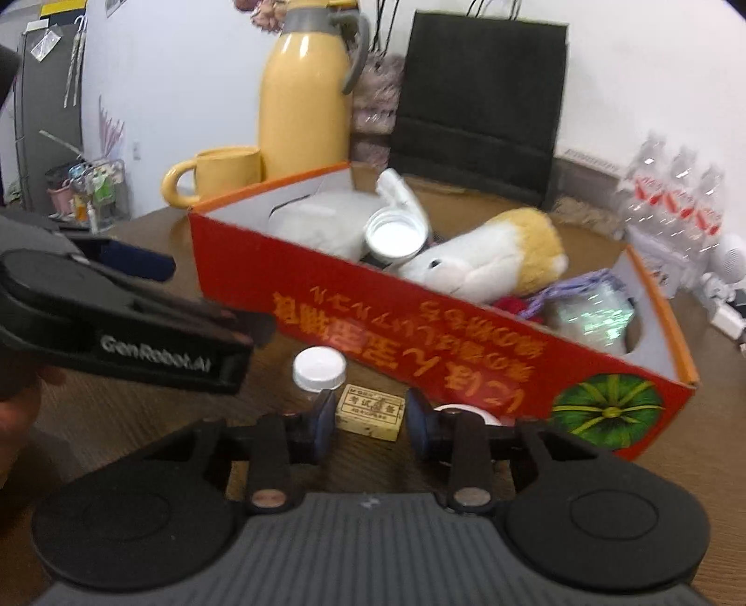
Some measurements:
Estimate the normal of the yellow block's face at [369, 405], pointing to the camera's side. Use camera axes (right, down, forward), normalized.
x=0.18, y=-0.80, z=-0.57
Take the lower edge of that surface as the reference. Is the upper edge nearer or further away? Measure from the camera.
further away
